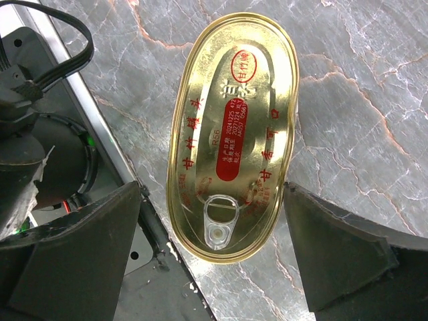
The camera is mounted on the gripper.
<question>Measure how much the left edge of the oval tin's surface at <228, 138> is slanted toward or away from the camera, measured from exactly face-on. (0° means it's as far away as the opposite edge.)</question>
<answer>Away from the camera by 2°</answer>
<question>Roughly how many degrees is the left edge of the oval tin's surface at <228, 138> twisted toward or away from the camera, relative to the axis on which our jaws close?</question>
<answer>Away from the camera by 5°</answer>
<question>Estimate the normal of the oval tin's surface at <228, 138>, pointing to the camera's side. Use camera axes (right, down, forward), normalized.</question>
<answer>(-0.08, 0.03, -1.00)</answer>
